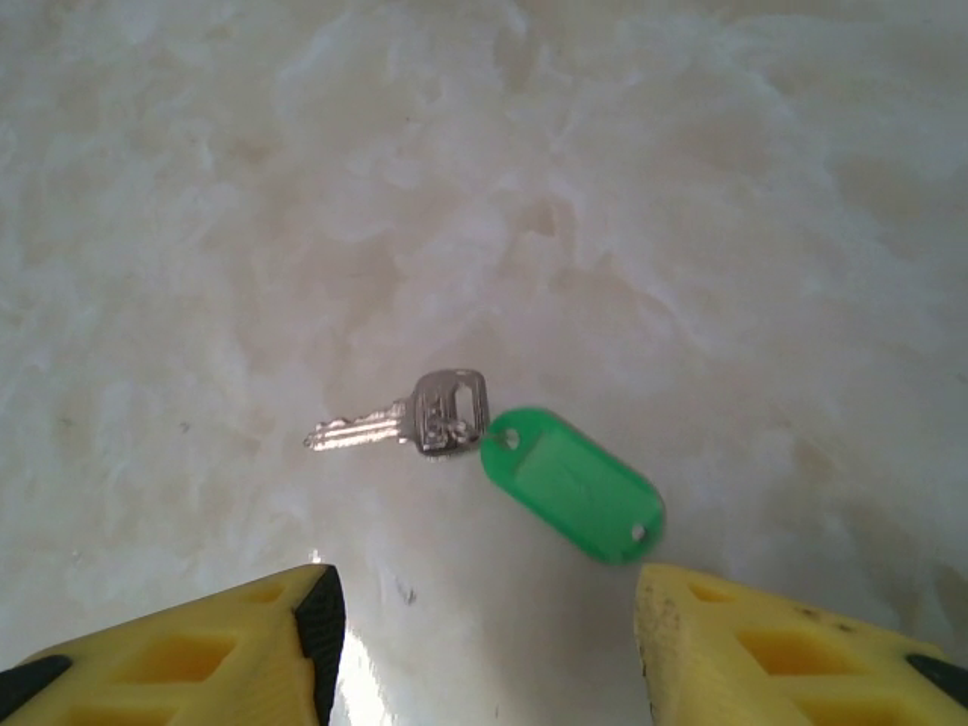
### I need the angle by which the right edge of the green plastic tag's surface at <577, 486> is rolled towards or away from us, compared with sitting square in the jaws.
towards by 12°

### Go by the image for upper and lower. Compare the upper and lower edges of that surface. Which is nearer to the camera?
lower

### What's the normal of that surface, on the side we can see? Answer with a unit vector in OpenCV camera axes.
x=-0.21, y=-0.34, z=-0.92

